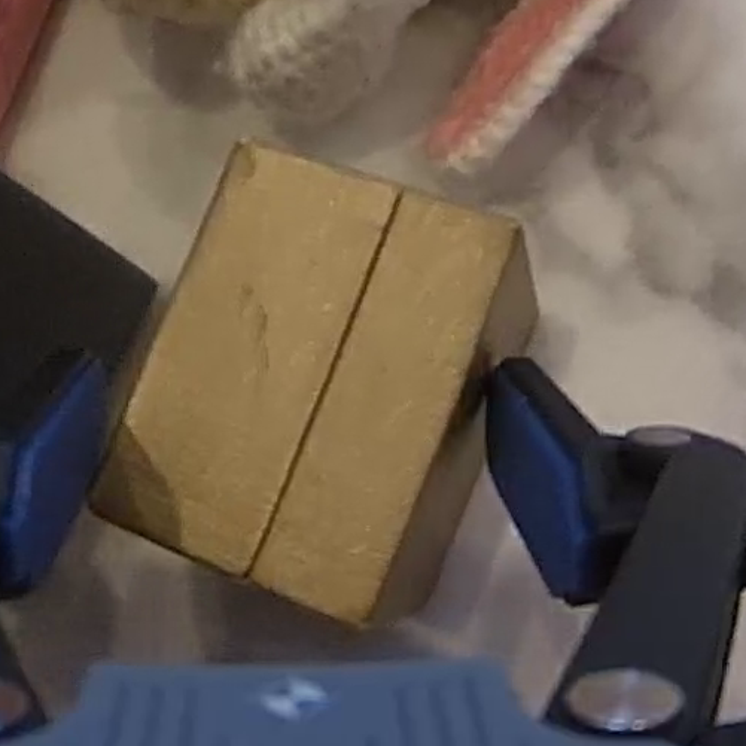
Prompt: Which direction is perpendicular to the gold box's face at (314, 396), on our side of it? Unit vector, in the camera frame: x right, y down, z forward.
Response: x=-0.20, y=-0.13, z=-0.97

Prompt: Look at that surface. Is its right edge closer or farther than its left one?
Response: Closer.

